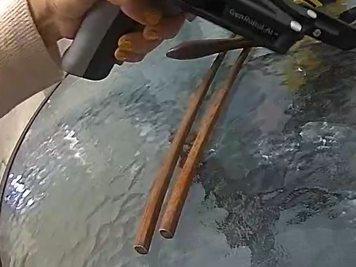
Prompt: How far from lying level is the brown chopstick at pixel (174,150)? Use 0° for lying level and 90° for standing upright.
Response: 1°.

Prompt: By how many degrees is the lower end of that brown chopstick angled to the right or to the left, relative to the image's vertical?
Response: Left by 22°.

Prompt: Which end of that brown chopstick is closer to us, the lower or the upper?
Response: Lower.

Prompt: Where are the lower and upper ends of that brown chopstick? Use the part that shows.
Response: (139,253) and (222,51)

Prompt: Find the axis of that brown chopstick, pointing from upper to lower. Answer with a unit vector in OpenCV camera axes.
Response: (-0.30, 0.61, -0.74)

